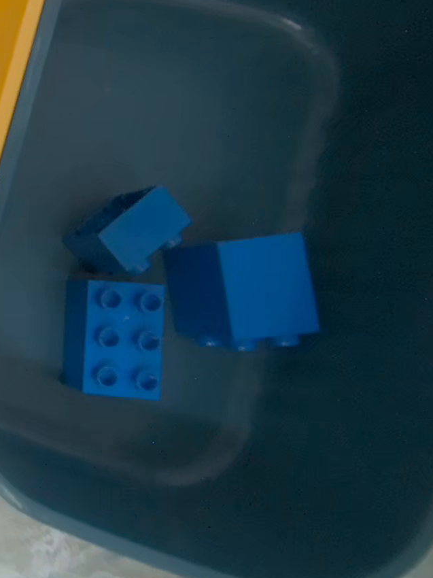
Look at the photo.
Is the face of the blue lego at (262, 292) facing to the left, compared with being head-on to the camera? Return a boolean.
False

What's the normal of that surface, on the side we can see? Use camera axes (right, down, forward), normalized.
(0.59, 0.00, -0.81)

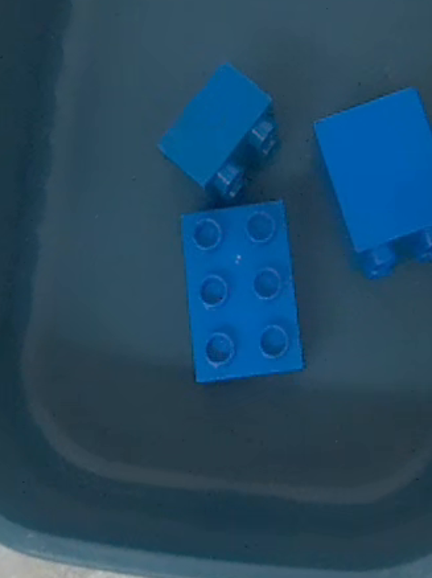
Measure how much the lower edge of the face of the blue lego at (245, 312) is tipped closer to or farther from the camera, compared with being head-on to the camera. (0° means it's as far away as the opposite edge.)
Closer to the camera by 7°.

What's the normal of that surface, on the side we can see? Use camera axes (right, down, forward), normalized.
(-0.13, -0.15, -0.98)

